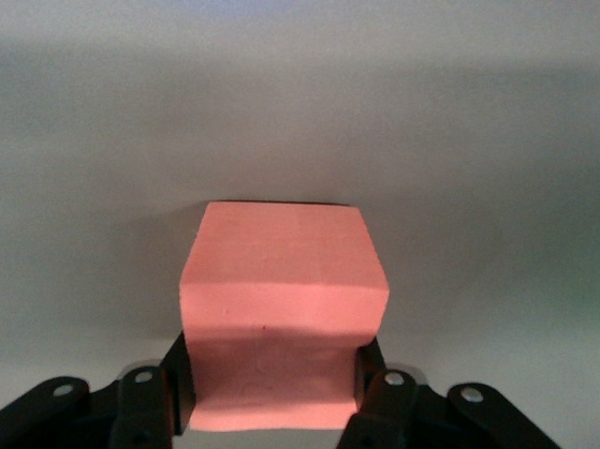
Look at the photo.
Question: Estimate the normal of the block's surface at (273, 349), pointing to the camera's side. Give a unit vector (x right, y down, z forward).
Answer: (0.08, 0.44, -0.89)

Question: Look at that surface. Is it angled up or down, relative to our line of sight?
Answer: Down.

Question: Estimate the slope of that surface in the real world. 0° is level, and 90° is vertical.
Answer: 4 degrees.

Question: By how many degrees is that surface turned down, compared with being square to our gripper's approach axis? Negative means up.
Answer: 18

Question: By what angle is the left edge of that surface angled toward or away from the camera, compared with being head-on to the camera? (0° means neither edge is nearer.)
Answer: 2 degrees toward.

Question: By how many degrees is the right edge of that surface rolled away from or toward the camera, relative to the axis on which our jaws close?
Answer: 5 degrees away.

